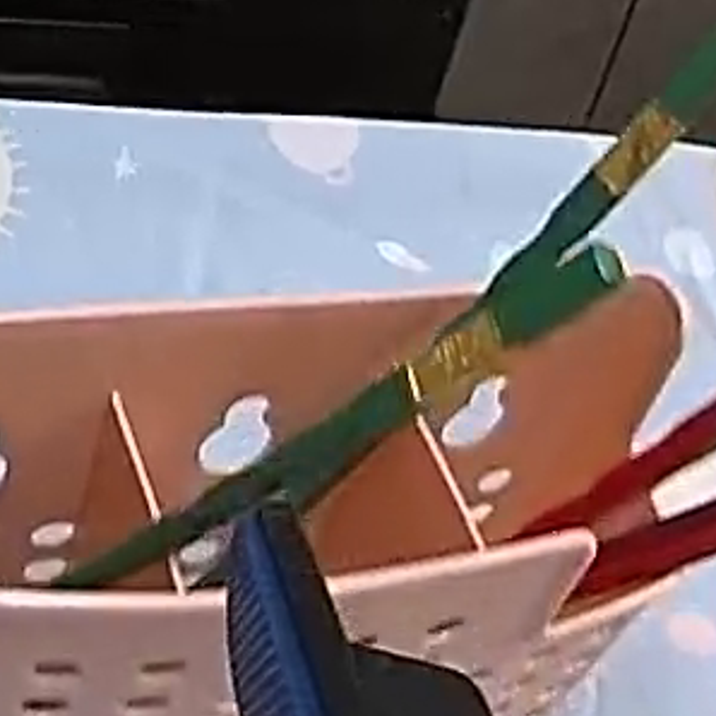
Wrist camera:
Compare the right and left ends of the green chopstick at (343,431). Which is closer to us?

Right.

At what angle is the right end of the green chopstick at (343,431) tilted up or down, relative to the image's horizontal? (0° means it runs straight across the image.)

Up by 33 degrees.

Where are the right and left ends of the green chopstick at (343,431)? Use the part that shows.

(614,250) and (65,601)

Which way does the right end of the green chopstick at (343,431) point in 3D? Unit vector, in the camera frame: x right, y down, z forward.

[0.69, -0.47, -0.55]

